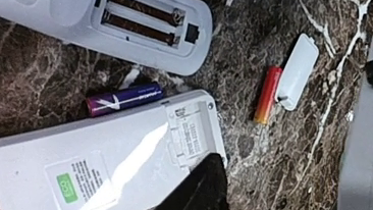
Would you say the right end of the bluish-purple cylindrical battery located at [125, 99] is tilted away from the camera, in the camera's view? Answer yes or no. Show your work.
Ends: right [162, 89]; left [88, 108]
Axis, left to right (right, down, forward): [0.83, -0.28, 0.47]
Result: yes
